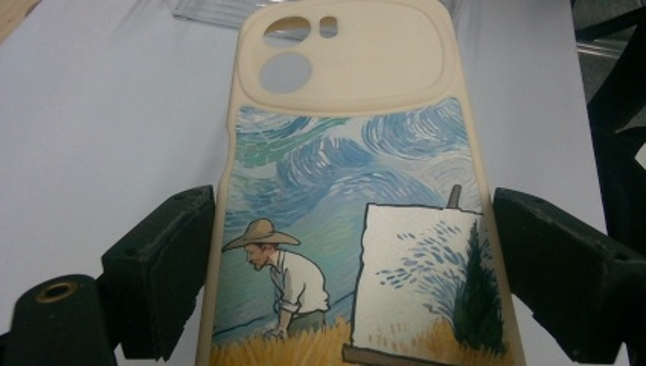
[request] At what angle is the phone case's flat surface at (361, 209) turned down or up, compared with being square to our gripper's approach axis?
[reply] 42 deg up
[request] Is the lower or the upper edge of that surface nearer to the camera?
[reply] The lower edge
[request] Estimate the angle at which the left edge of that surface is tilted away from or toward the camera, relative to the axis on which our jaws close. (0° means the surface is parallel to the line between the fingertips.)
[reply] 0 deg
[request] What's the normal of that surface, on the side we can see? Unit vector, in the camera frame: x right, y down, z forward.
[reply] (0.00, -0.42, -0.91)
